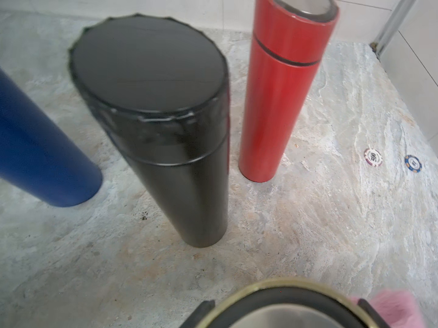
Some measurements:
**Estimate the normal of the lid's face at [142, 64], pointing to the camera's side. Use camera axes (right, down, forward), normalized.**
[-0.02, -0.52, -0.85]

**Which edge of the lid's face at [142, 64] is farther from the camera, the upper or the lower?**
the upper edge

